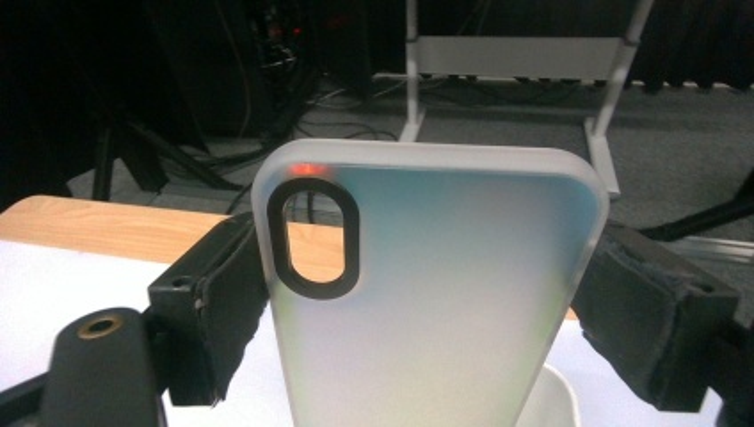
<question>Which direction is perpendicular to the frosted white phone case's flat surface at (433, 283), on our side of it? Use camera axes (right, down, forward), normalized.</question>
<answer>[-0.03, 0.49, -0.87]</answer>
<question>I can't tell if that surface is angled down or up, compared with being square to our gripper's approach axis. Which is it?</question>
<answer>down</answer>
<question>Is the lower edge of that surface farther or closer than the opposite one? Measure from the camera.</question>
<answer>farther</answer>
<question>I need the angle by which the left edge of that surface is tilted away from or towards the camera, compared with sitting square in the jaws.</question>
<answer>2 degrees away</answer>
